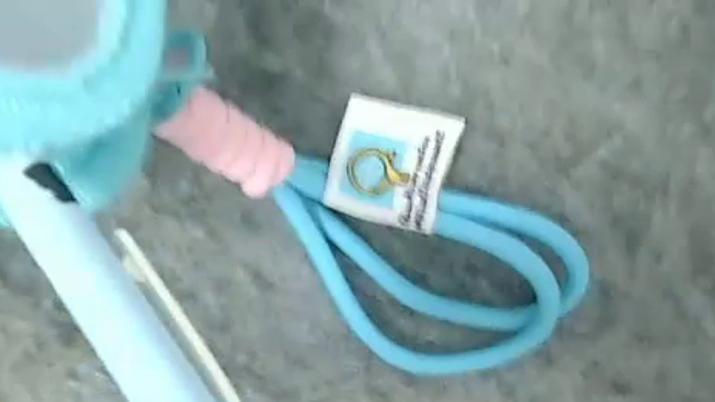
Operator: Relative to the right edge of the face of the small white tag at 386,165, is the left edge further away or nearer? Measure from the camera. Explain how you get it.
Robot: Normal (right, down, forward): x=0.12, y=-0.05, z=-0.99
Result: nearer
